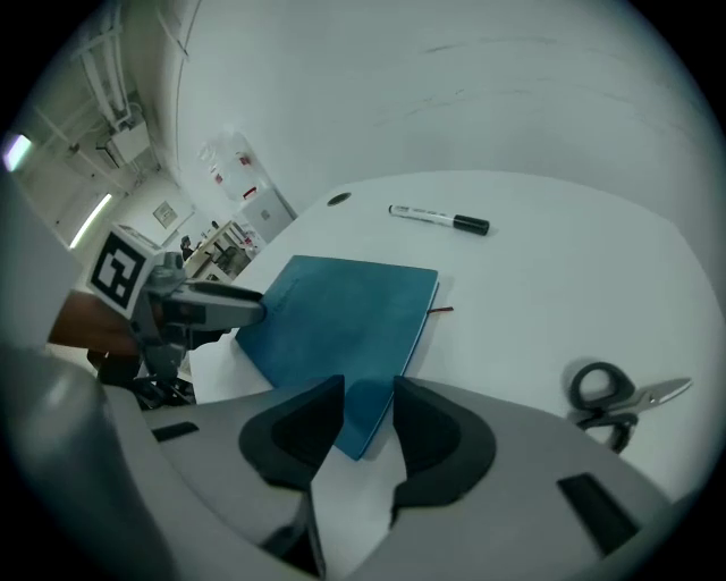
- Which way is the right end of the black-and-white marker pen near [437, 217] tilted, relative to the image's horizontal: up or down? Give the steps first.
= Ends: right [488, 229]; left [389, 209]
Result: down
